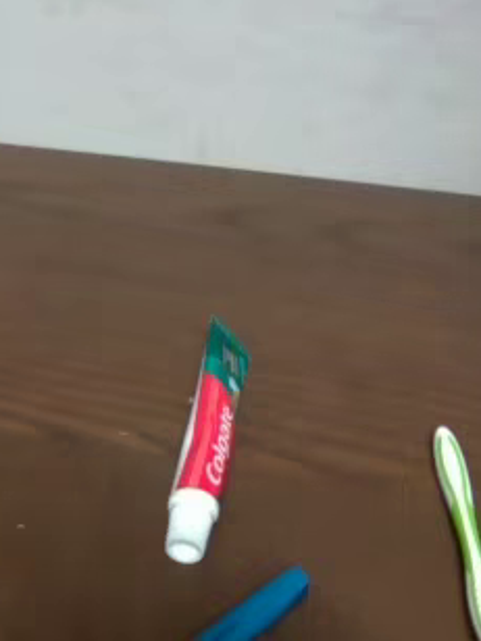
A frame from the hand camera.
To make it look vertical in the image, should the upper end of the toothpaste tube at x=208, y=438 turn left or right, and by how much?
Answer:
turn it 12° left
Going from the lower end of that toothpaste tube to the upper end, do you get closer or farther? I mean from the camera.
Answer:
farther
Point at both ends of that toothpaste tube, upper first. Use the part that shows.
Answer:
x=233, y=322 and x=181, y=562
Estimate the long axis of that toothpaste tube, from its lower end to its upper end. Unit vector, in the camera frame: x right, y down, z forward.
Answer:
(0.12, -0.57, 0.81)
